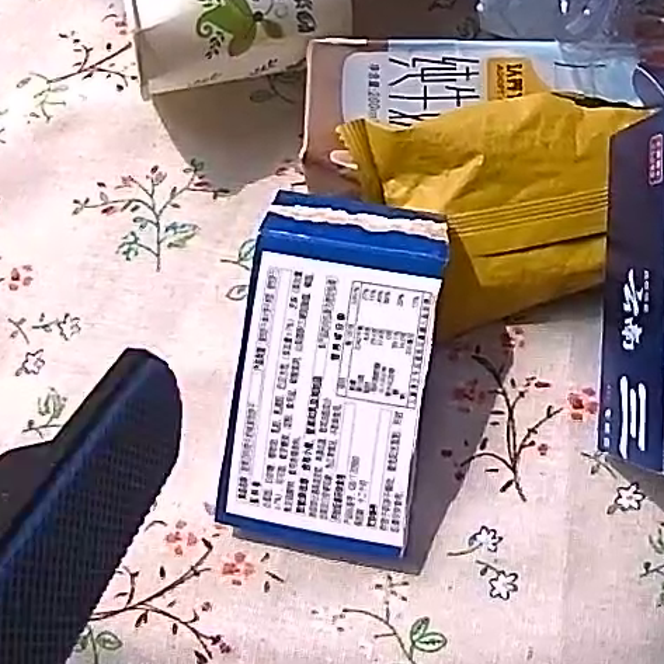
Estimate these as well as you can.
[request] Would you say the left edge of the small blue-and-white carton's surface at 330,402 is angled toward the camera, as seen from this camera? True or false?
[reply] False
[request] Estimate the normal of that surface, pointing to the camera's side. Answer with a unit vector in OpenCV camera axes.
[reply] (-0.18, -0.03, -0.98)
